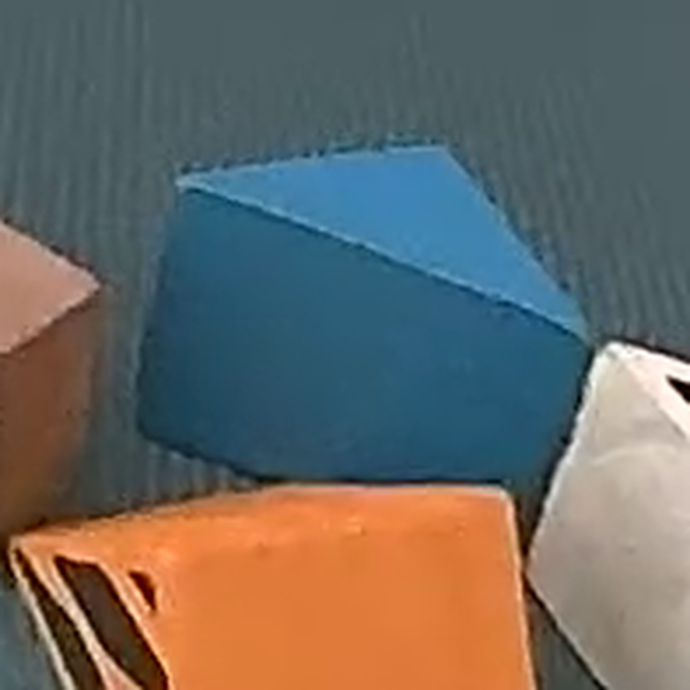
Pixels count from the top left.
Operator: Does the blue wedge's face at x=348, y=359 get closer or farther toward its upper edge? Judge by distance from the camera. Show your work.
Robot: Normal (right, down, forward): x=-0.30, y=0.54, z=-0.79
Result: Closer
